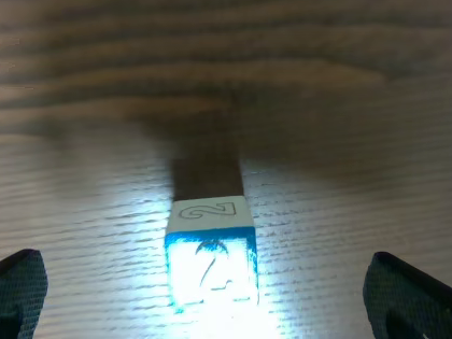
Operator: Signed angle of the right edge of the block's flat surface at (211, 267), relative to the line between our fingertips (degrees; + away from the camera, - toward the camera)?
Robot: 1
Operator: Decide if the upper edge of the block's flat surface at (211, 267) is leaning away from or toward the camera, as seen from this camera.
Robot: Toward
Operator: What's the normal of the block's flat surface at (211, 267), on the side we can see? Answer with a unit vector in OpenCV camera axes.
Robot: [0.09, 0.26, -0.96]
